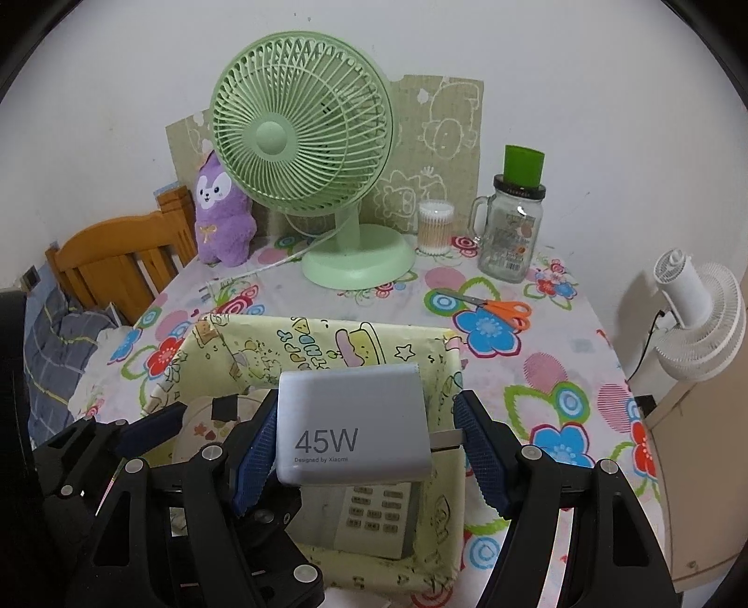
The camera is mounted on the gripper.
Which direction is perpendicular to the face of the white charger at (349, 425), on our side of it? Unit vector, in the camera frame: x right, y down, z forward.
[-0.05, -0.62, -0.78]
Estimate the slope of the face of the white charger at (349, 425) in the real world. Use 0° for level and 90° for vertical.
12 degrees.
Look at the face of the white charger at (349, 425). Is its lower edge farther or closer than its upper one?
Closer.
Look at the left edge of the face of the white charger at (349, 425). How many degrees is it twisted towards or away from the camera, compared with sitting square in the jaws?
Away from the camera by 3 degrees.
